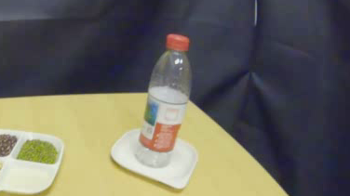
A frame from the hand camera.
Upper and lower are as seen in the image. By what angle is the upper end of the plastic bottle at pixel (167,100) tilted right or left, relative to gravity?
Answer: left by 1°
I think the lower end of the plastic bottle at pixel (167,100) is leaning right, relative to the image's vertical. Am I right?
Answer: no
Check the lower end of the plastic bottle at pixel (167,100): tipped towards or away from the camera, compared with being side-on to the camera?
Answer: away
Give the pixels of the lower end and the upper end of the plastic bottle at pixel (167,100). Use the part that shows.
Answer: (151,166) and (177,34)
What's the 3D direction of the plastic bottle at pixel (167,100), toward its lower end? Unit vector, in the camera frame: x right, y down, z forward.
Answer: x=-0.20, y=0.96, z=0.20
